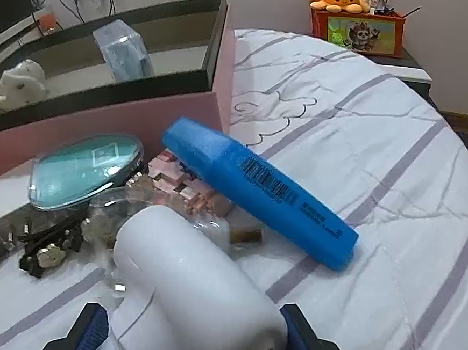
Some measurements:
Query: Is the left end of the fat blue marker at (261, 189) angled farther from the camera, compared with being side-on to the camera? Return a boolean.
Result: True
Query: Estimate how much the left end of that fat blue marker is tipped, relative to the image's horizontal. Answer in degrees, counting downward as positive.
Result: -36
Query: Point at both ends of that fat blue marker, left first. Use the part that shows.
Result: (168, 126) and (351, 257)
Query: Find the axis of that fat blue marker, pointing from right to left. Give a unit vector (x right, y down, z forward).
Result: (-0.80, -0.56, 0.22)
